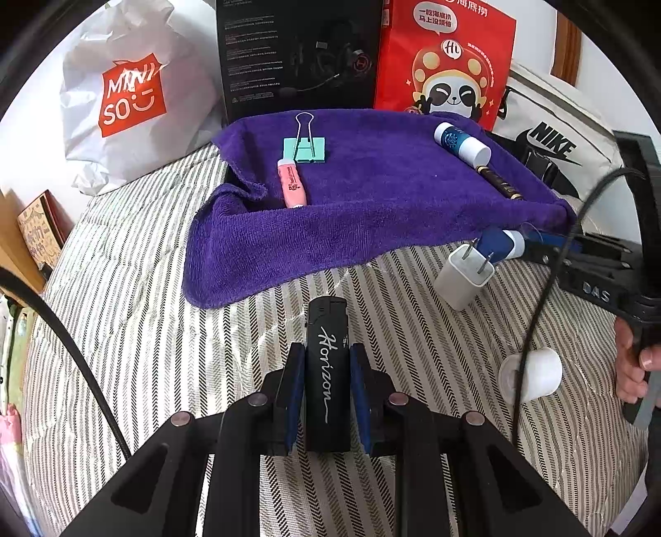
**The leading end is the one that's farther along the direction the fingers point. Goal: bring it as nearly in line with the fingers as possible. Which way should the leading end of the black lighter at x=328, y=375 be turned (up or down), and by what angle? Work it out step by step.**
Ends: upper x=328, y=296; lower x=328, y=453
Axis, lower to upper (right, down, forward): x=-0.01, y=-0.82, z=0.57
Fingers: x=-0.03, y=-0.19, z=0.98
Result: Turn it 44 degrees down

